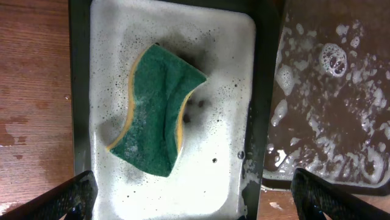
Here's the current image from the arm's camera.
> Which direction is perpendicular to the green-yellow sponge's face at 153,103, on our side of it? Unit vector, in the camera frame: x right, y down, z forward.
x=0.18, y=0.12, z=-0.98
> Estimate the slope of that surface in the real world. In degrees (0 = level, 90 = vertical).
5 degrees
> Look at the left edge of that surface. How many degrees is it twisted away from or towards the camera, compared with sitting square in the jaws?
11 degrees towards
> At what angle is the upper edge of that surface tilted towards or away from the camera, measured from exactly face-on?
5 degrees towards
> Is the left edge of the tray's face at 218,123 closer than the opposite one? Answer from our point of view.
Yes
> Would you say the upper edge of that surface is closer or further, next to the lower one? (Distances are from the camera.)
Closer
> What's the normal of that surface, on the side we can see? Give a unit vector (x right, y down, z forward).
x=0.23, y=0.14, z=-0.96
